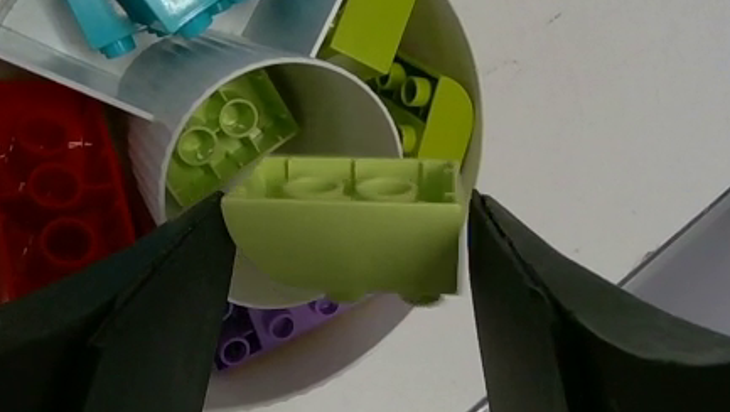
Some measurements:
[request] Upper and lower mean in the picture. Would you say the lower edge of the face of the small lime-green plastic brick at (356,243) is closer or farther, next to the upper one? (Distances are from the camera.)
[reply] farther
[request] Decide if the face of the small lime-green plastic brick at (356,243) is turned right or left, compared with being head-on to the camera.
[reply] left
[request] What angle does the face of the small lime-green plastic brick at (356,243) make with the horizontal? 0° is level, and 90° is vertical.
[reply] 39°
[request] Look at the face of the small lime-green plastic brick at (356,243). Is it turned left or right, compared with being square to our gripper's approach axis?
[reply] left
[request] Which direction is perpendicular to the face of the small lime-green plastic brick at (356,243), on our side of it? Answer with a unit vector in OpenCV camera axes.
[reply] x=-0.17, y=0.56, z=-0.81
